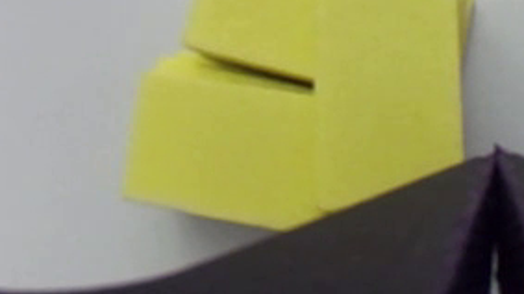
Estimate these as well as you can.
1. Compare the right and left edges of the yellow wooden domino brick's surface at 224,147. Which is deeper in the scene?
left
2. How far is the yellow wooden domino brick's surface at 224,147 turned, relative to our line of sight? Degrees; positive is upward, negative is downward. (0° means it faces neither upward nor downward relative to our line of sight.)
7
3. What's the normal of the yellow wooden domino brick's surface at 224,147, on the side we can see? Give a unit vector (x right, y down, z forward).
(-0.28, -0.11, -0.95)
